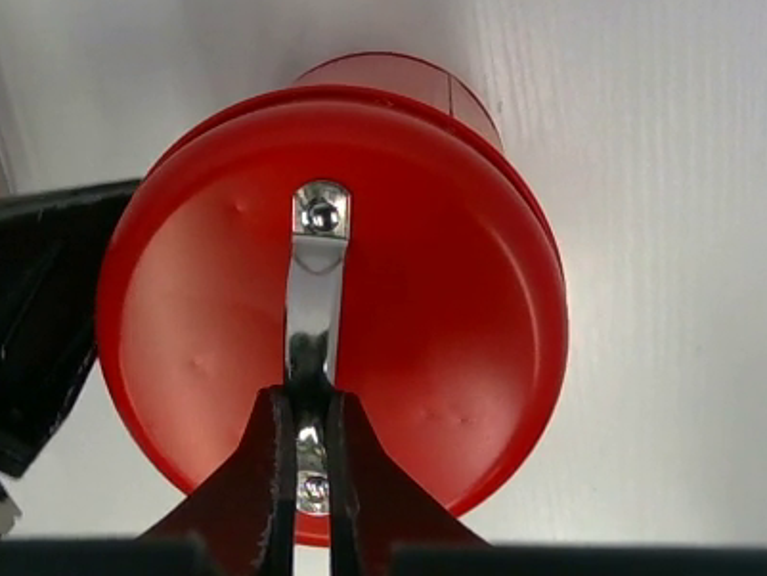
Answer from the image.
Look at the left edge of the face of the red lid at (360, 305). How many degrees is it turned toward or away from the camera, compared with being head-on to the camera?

2 degrees away

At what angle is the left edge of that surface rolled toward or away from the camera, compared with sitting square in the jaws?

5 degrees away

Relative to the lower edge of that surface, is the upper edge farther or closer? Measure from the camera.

Closer

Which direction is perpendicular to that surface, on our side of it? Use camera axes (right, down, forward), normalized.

[-0.01, 0.31, -0.95]

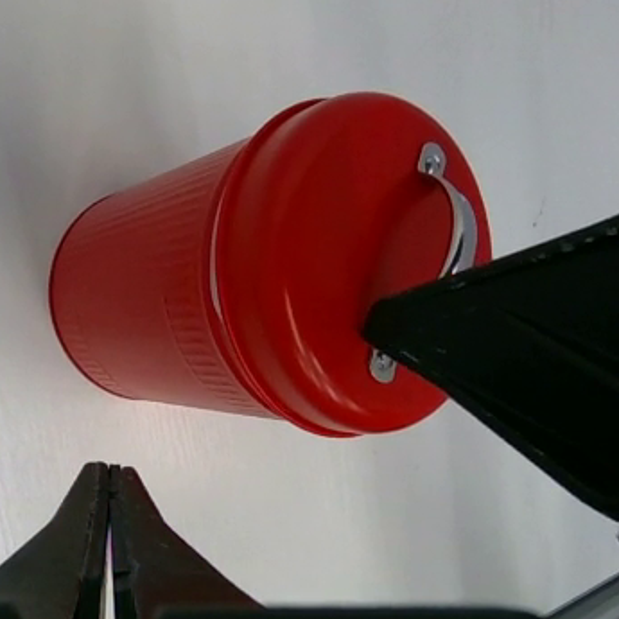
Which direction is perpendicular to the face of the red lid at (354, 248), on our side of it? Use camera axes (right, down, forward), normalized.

[0.61, -0.05, -0.79]

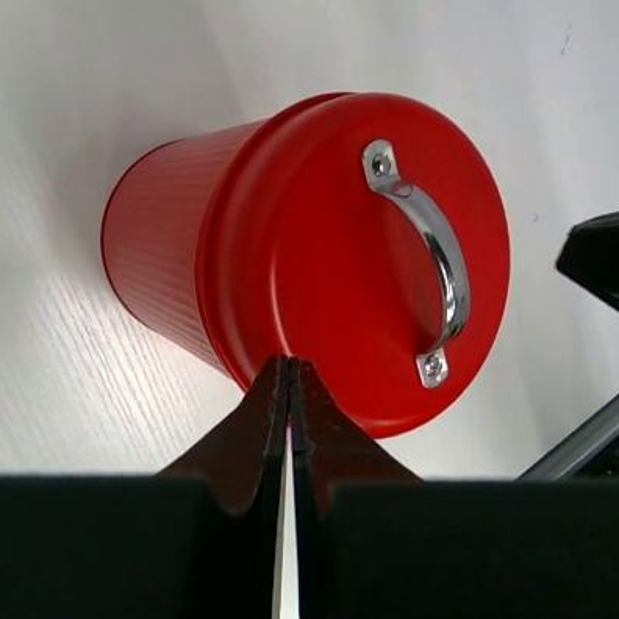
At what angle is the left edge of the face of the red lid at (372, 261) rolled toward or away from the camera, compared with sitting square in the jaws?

29 degrees toward

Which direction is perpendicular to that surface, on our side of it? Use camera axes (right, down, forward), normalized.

[0.50, 0.11, -0.86]

